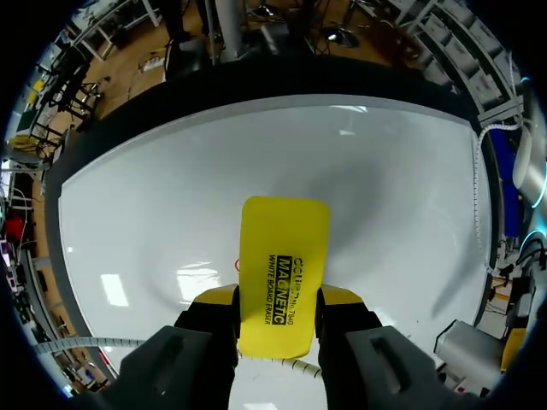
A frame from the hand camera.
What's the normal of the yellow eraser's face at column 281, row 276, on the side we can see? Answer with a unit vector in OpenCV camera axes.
x=0.00, y=-0.04, z=-1.00
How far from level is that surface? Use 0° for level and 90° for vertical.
2°
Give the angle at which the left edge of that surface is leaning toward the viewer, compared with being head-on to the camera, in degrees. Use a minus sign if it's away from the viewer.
3
